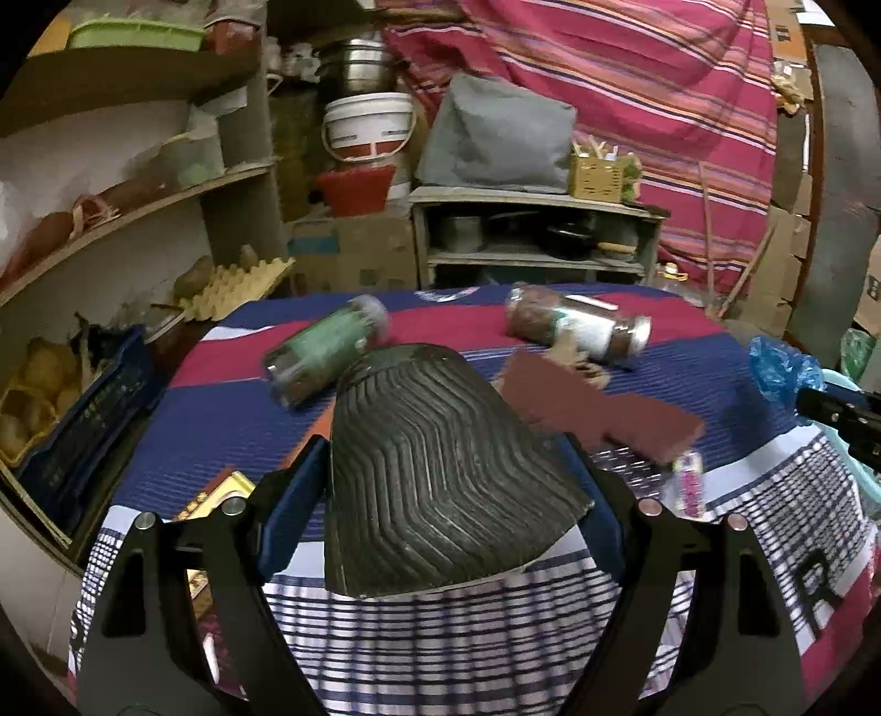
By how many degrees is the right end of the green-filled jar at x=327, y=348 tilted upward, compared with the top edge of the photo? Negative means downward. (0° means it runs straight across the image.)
35
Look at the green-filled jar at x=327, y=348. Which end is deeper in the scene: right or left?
Right
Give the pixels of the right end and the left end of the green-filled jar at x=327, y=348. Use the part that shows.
x=385, y=308 and x=270, y=390
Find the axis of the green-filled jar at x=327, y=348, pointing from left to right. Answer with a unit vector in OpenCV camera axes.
x=0.58, y=-0.54, z=0.61
